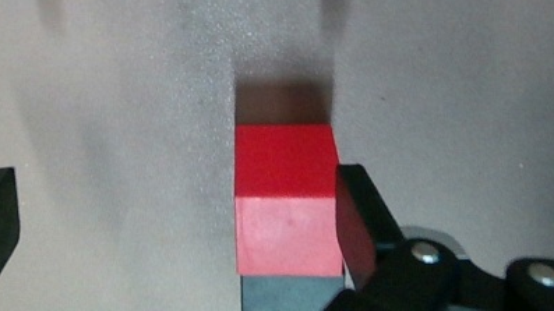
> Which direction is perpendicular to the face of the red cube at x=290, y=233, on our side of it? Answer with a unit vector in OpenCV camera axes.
[0.04, 0.59, -0.81]
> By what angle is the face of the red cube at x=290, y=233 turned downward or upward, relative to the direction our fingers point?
11° down
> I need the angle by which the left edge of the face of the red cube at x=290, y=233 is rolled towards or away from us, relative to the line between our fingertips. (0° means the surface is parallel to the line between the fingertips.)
4° away
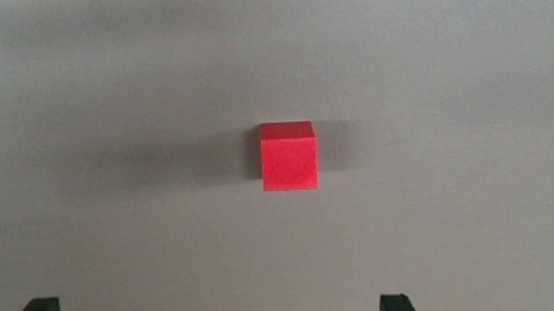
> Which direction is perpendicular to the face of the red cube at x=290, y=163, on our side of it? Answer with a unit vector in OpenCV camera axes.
[0.04, 0.25, -0.97]
